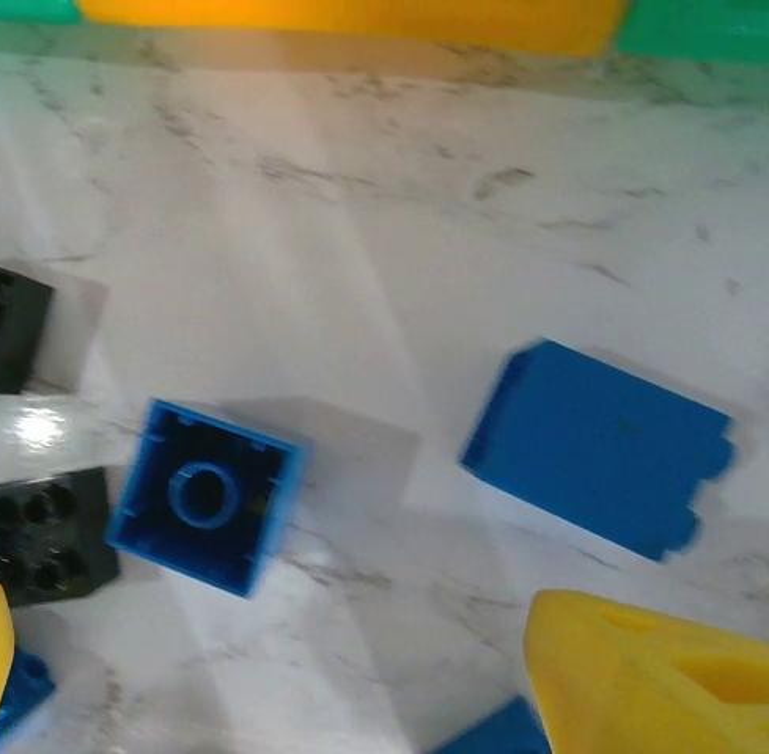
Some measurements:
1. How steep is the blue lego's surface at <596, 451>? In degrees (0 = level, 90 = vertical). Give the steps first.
Normal (right, down, forward): [0.04, -0.08, -1.00]
Up: [0.01, -0.06, -1.00]
Result: 2°
